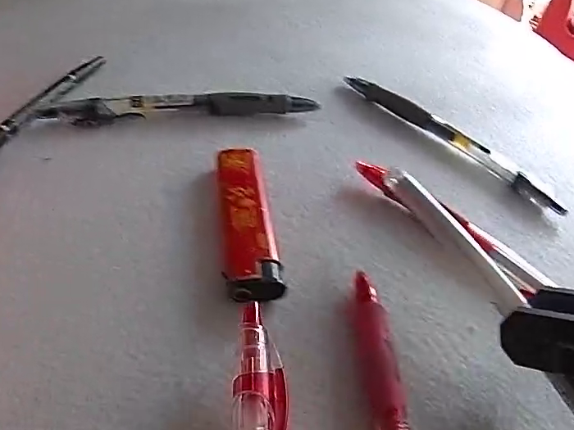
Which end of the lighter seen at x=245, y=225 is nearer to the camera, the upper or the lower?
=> Lower.
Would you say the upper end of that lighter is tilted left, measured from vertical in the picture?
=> Yes.
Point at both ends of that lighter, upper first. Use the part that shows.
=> x=234, y=147 and x=257, y=303
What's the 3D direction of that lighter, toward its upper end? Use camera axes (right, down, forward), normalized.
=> [-0.15, -0.68, 0.72]
